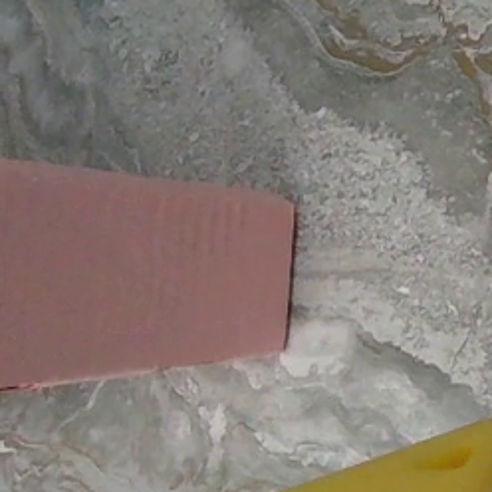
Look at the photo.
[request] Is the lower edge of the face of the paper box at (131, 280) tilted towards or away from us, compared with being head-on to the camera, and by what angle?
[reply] away by 7°
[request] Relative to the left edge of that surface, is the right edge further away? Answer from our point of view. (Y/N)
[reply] Y
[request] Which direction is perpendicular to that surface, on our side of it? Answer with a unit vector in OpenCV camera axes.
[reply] x=0.71, y=0.07, z=-0.70
